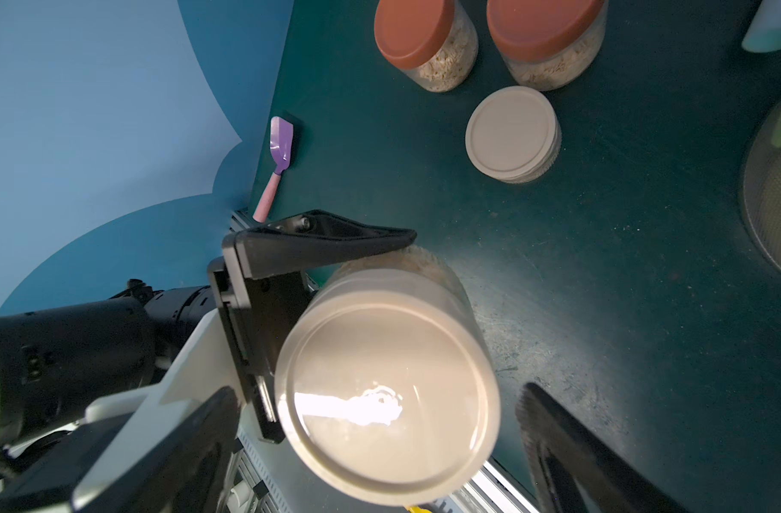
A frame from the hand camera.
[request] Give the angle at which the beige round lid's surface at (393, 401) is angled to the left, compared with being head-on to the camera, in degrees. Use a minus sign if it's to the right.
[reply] 5
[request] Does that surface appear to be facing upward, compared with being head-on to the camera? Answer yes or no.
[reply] no
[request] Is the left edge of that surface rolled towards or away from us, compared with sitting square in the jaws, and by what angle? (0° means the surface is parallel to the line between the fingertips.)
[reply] away by 7°
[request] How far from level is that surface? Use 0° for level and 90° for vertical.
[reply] 29°
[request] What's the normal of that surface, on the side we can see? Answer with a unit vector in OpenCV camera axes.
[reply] [-0.07, 0.17, -0.98]
